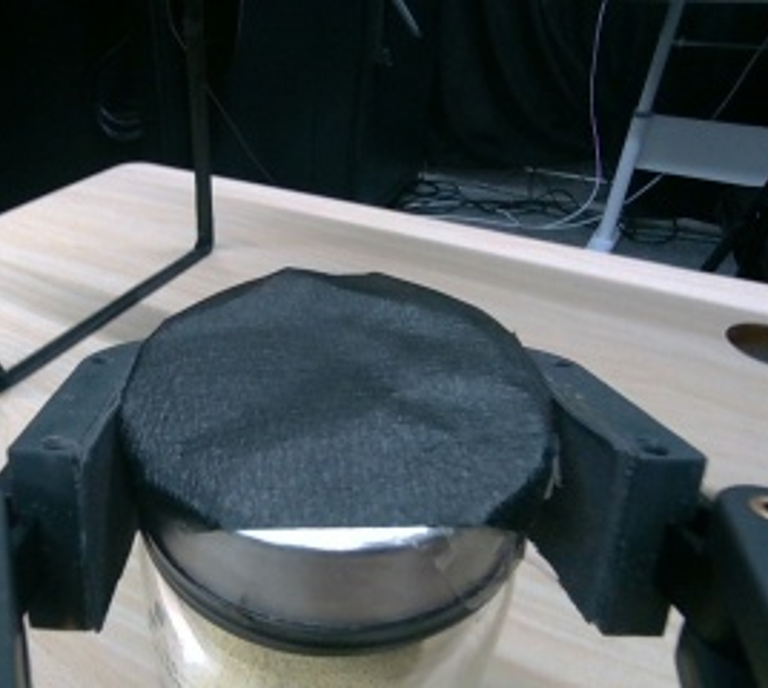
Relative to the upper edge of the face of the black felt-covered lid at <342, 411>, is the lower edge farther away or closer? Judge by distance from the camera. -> closer
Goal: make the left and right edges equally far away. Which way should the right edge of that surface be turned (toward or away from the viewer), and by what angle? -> 0°
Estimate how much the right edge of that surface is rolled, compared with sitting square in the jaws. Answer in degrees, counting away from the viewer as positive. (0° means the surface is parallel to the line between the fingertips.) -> -5
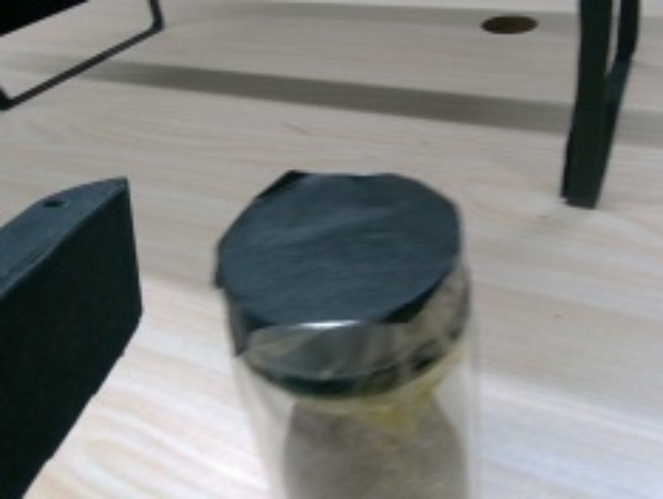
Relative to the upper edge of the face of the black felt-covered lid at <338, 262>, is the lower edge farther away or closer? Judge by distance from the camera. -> closer
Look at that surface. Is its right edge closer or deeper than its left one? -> closer
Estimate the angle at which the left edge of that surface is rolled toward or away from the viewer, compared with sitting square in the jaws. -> 6° away
